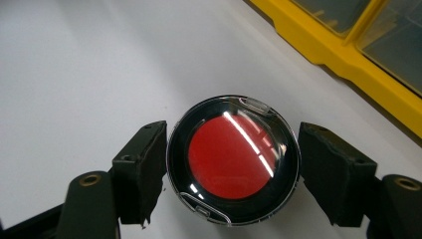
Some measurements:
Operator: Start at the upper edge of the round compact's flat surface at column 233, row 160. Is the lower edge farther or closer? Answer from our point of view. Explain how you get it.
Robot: Normal (right, down, forward): x=-0.03, y=-0.38, z=-0.92
Result: closer
